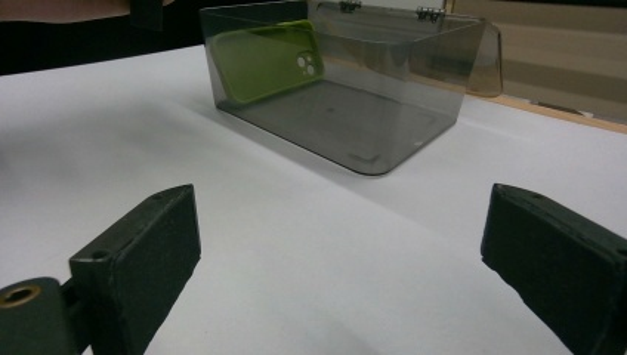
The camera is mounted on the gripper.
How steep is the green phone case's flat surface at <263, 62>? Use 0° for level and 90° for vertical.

89°

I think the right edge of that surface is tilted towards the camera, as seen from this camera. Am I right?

Yes

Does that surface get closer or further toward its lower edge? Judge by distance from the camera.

Further

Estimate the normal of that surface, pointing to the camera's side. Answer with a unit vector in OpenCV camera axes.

[-0.69, 0.41, -0.60]

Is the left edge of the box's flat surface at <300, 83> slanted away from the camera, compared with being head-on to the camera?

Yes

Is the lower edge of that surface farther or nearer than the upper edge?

Farther

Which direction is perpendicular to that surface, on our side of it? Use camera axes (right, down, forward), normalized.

[-0.68, 0.41, -0.61]

